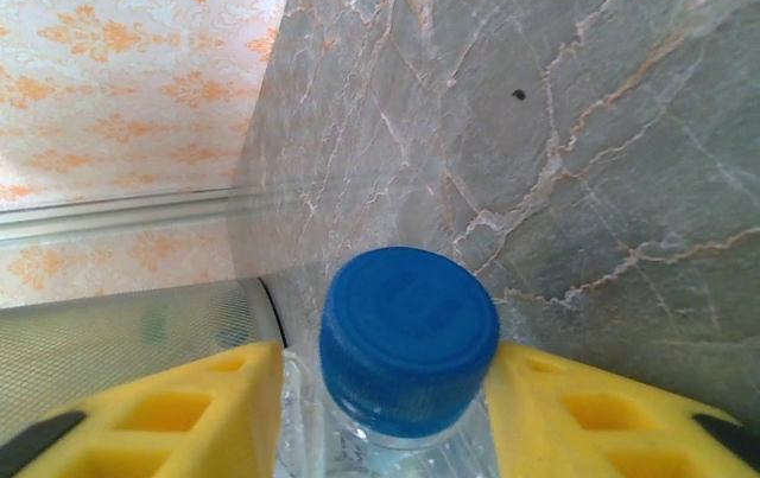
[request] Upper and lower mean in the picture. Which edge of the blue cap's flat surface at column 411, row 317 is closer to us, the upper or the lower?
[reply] lower
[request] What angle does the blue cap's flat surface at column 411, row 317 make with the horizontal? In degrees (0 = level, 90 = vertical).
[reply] 84°
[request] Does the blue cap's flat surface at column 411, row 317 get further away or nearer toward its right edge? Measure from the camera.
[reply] further away
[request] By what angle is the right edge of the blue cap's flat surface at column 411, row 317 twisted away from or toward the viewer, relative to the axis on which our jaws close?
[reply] 6° away
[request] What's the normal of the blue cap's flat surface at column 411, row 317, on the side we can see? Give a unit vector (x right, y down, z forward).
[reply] x=0.09, y=-0.68, z=-0.72
